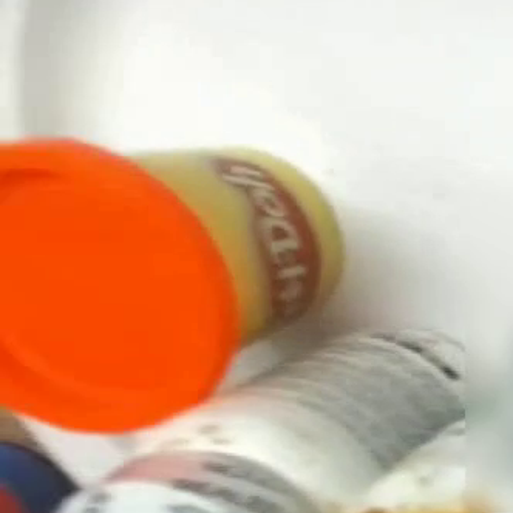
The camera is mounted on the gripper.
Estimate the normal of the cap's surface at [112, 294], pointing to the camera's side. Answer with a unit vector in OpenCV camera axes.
(-0.53, 0.20, -0.83)
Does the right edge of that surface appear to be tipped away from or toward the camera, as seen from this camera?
Toward the camera
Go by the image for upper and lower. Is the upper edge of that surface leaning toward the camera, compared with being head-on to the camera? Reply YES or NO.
YES
